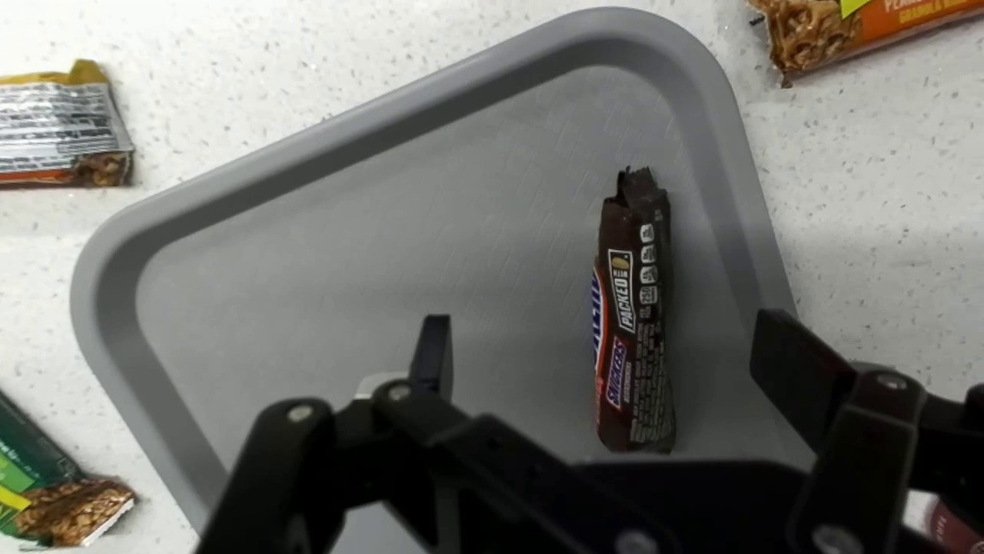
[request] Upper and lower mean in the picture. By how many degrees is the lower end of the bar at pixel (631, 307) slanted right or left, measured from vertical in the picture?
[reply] 2 deg left
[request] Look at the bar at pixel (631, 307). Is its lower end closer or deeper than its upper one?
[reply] deeper
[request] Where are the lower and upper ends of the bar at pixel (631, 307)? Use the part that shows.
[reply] (626, 452) and (636, 166)
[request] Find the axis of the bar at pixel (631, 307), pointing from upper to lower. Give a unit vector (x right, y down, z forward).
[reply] (0.03, 0.96, 0.28)
